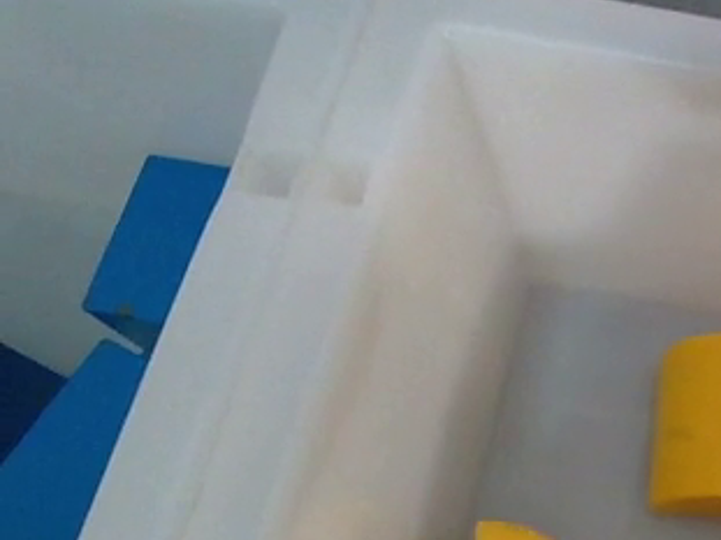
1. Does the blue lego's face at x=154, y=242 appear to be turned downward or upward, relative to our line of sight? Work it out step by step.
Normal (right, down, forward): (-0.37, -0.43, -0.82)
Result: Up.
